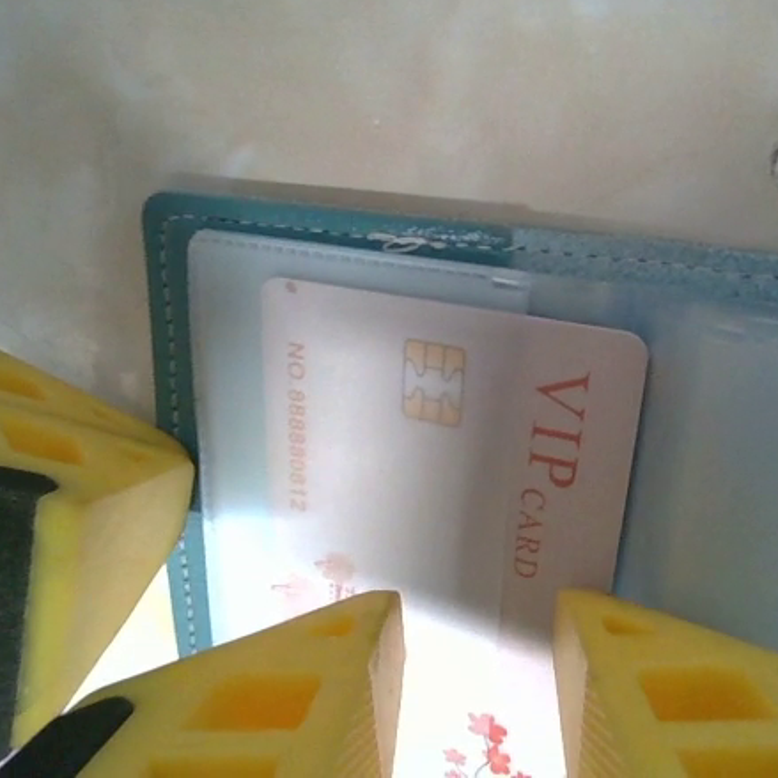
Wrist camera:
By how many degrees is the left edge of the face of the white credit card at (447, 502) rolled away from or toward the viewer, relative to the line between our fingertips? 20° away
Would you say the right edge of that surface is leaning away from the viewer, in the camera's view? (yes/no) no
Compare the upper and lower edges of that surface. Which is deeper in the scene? lower
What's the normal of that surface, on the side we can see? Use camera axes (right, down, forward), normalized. (-0.45, 0.30, -0.84)
